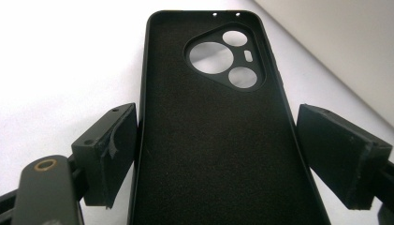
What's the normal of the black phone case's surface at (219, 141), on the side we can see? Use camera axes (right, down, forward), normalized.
[0.02, -0.48, -0.88]
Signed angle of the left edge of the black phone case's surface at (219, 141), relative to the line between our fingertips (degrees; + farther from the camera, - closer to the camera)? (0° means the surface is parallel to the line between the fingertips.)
-1
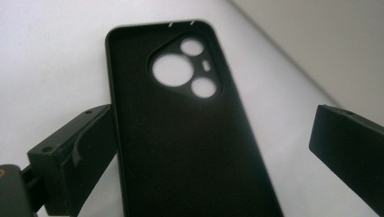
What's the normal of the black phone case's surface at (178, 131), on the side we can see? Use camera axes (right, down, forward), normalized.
[0.12, -0.43, -0.90]
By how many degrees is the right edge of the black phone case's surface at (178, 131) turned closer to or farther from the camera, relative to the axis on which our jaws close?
farther by 7°
